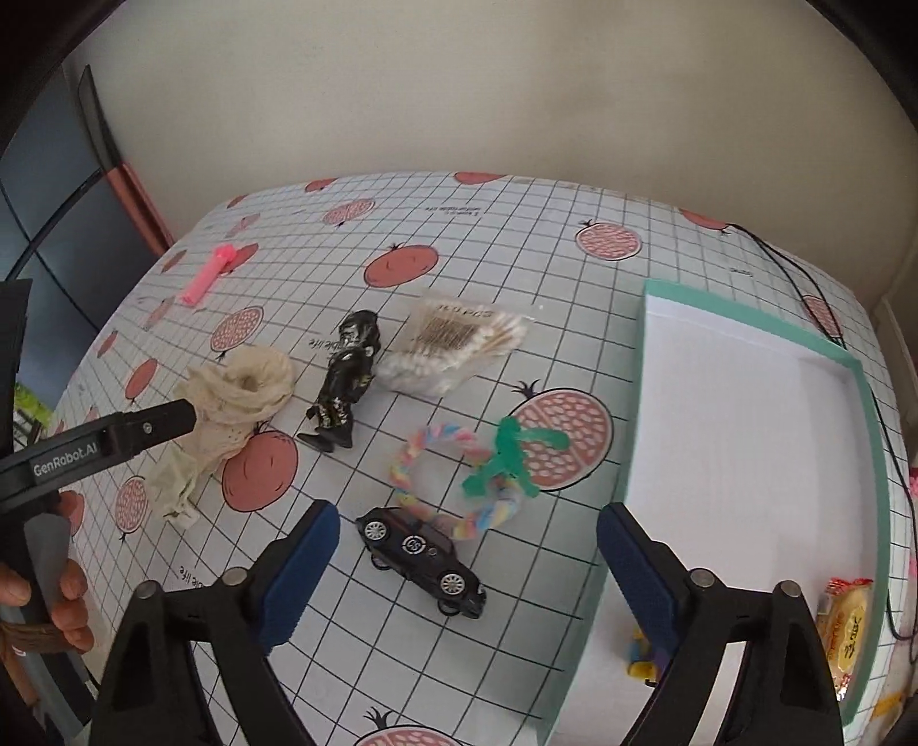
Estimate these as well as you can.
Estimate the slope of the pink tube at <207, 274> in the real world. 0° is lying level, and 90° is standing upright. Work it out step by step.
Ends: upper <231, 245>; lower <185, 306>
Axis, lower to upper (right, down, forward): [0.23, -0.83, 0.51]
Up: [-0.15, -0.58, -0.80]
Result: 2 degrees.
